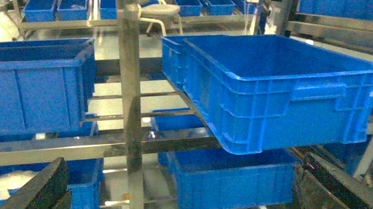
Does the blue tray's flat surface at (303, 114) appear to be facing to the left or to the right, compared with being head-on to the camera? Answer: to the right
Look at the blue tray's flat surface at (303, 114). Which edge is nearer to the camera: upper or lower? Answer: the upper edge
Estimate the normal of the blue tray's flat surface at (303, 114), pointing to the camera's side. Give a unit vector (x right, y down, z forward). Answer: x=0.23, y=0.44, z=-0.86
